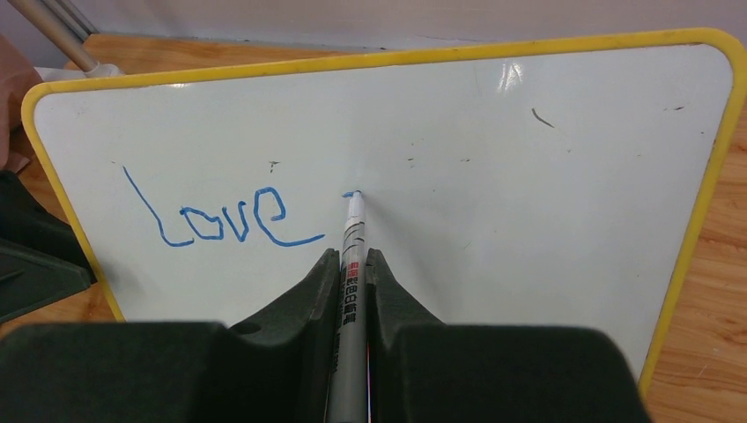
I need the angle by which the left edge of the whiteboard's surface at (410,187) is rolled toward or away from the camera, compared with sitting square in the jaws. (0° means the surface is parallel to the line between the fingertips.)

away by 7°

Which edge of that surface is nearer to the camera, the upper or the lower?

upper

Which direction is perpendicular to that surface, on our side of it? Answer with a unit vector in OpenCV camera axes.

(-0.11, 0.42, -0.90)

